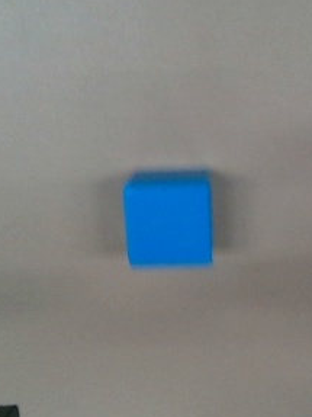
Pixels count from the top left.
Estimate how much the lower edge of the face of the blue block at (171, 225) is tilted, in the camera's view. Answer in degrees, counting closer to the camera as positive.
-15
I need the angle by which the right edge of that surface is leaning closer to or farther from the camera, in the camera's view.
closer by 3 deg
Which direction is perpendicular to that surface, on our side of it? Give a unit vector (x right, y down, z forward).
x=-0.08, y=0.23, z=-0.97
